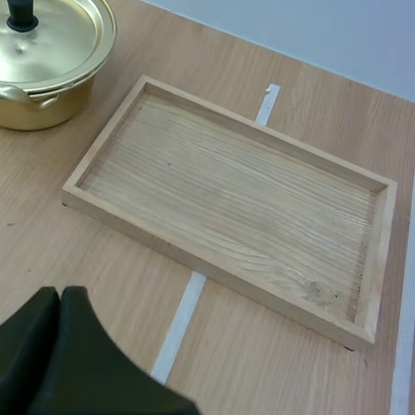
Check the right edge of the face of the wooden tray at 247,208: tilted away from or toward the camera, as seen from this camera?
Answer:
Away from the camera.
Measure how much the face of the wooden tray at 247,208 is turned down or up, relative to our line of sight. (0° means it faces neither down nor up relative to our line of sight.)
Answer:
Up by 30°.
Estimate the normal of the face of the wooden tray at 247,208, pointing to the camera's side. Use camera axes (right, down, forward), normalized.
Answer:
x=0.27, y=-0.47, z=-0.84
